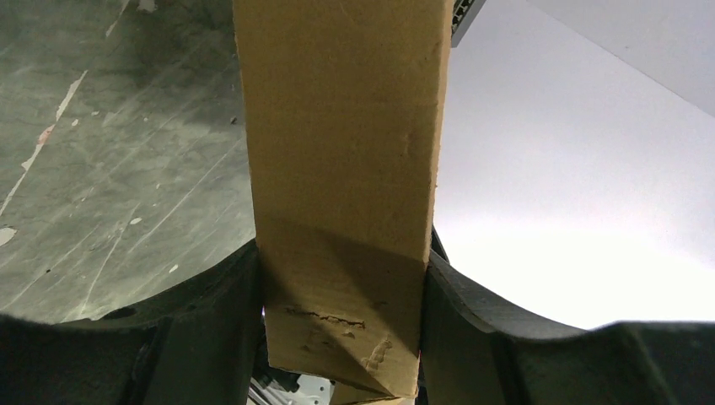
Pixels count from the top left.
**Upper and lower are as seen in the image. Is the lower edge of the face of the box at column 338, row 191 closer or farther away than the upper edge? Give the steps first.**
Normal (right, down, forward): (-0.21, 0.37, -0.91)
Result: farther away

